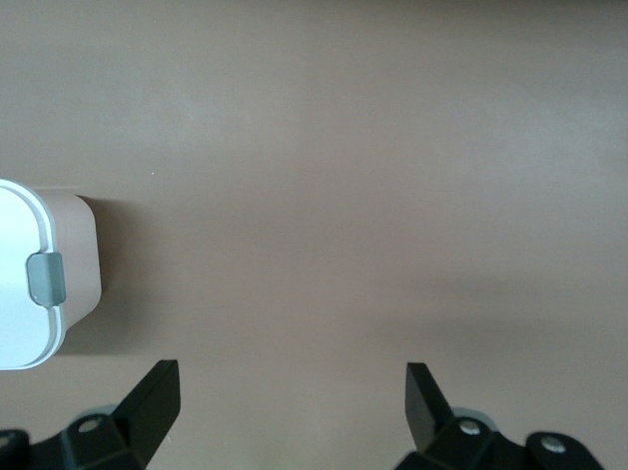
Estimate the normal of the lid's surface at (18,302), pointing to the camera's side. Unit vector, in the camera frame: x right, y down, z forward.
(-0.01, 0.15, -0.99)
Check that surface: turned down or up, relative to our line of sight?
Down.
